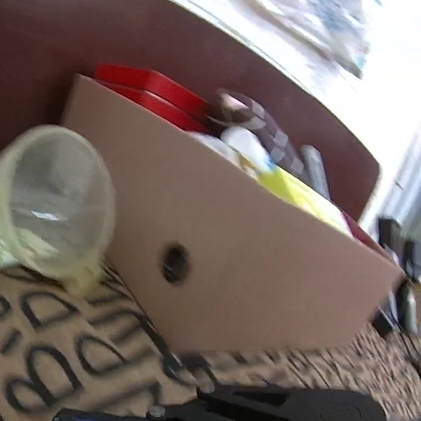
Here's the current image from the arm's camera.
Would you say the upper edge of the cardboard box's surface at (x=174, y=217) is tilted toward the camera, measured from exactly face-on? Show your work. Normal (right, down, forward): [-0.67, -0.16, -0.73]
Result: No
